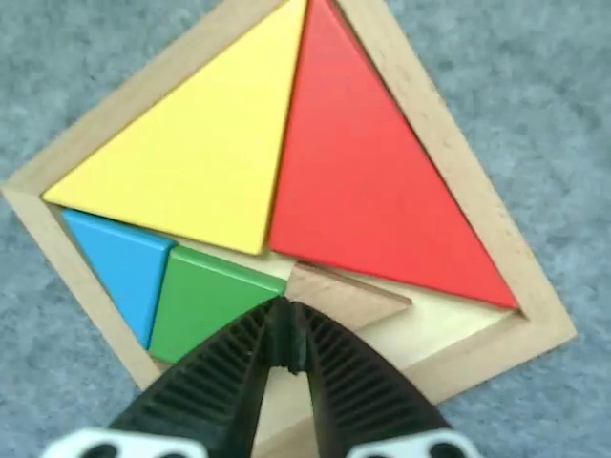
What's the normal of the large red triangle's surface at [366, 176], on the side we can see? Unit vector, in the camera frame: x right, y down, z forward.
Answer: (-0.16, 0.18, -0.97)
